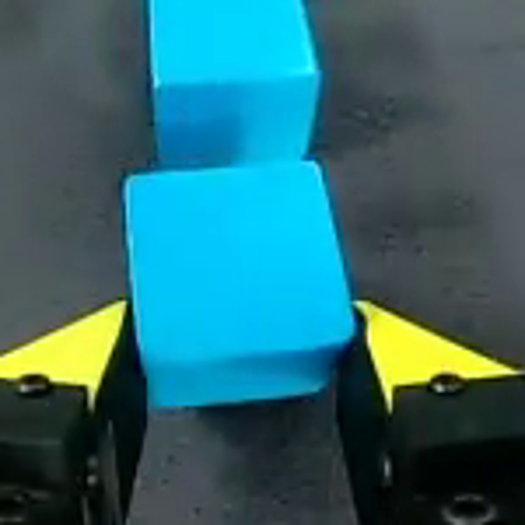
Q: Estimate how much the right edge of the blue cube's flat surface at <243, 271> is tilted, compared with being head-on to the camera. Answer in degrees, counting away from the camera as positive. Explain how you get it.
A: Normal (right, down, forward): x=0.06, y=-0.39, z=-0.92
Result: 3
